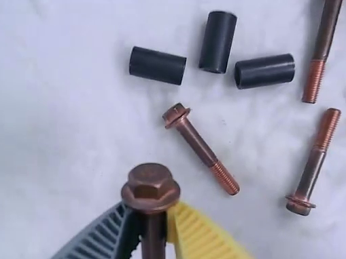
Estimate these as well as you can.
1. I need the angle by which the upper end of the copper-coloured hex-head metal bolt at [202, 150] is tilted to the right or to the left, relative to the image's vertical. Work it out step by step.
Ends: upper [170, 108]; lower [236, 194]
Result: Left by 38 deg
